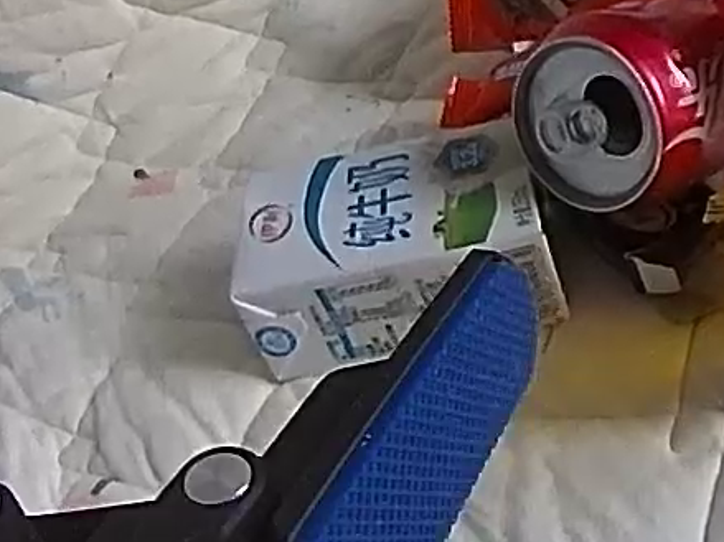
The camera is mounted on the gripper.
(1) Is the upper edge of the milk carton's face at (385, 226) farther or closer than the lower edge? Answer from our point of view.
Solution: Farther
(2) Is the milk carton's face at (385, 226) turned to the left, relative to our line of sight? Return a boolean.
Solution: True
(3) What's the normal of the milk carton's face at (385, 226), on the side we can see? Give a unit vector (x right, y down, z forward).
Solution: [-0.31, -0.71, -0.63]
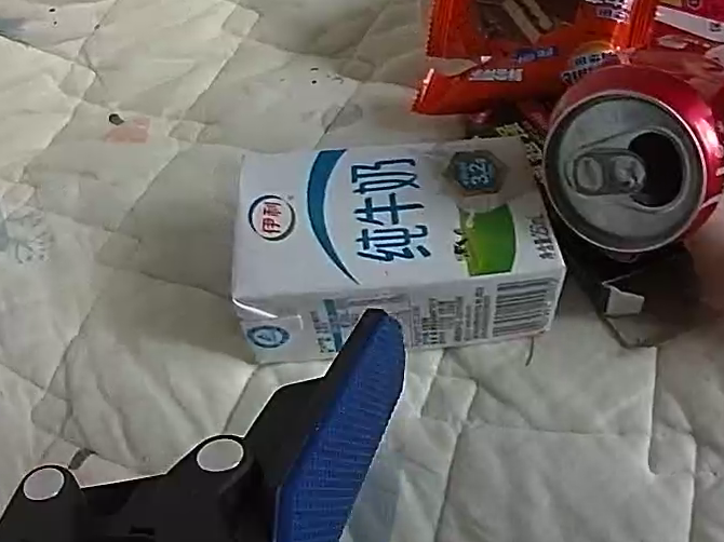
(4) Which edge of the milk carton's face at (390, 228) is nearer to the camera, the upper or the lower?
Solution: Lower
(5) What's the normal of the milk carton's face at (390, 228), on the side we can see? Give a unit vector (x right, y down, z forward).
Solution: [-0.07, -0.61, -0.79]
